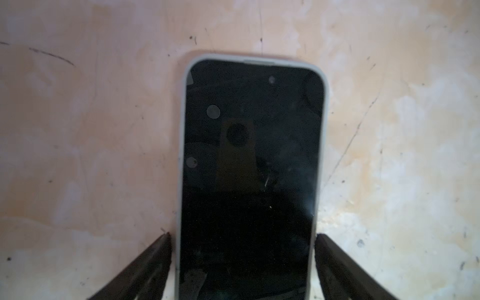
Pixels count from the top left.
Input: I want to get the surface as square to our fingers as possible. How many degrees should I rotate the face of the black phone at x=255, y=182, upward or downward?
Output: turn it 22° downward
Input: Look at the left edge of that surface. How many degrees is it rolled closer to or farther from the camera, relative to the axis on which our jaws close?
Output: 4° closer to the camera
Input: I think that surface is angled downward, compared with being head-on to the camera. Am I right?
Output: yes
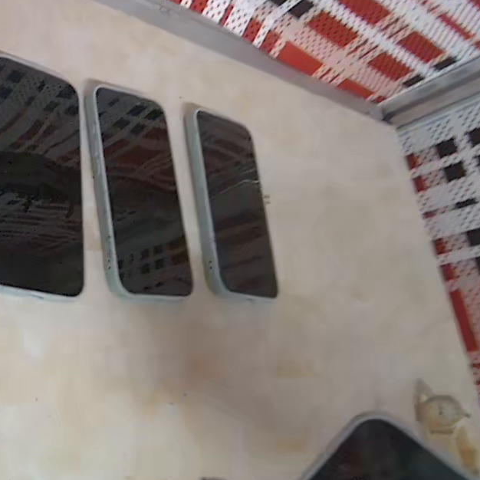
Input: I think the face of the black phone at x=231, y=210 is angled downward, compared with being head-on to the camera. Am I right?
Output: no
